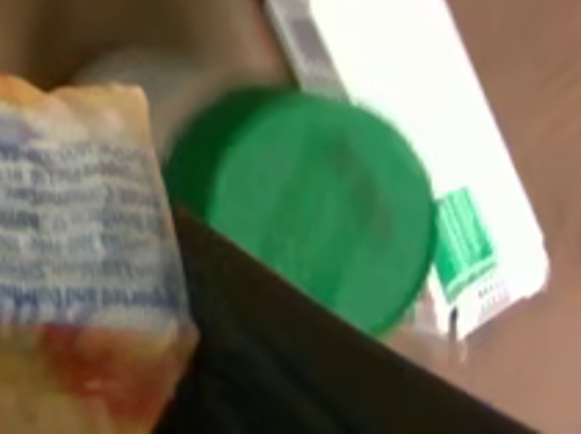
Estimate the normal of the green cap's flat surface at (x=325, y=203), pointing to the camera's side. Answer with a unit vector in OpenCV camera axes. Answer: (0.59, 0.08, -0.80)
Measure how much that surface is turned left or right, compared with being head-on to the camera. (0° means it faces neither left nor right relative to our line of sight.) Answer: 38° right
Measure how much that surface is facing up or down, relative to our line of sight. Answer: 4° down
